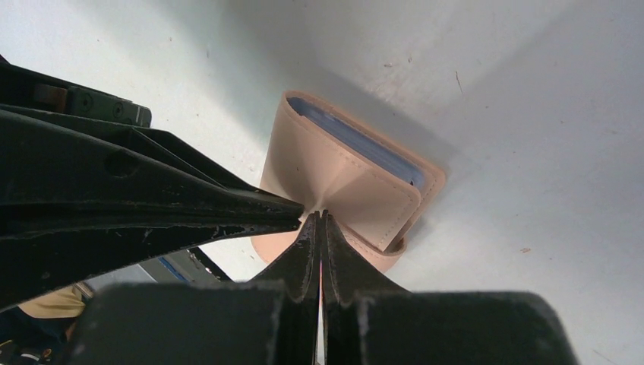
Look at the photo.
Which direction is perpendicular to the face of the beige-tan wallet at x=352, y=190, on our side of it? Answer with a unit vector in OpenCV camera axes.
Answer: [-0.50, 0.40, -0.76]
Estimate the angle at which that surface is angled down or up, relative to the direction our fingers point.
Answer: up by 23 degrees
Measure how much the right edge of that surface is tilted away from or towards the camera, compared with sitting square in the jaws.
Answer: towards the camera by 30 degrees
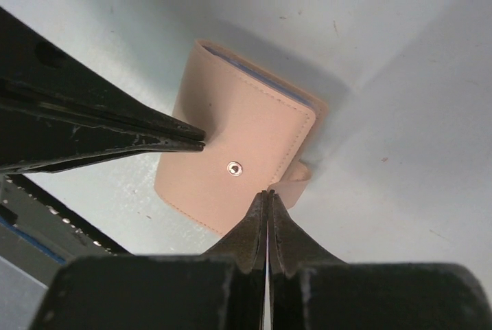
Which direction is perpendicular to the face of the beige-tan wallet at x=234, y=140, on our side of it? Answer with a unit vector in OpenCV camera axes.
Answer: [-0.36, 0.43, -0.83]
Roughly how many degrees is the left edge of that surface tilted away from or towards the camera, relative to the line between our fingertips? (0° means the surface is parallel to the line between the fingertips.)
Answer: away from the camera by 17 degrees
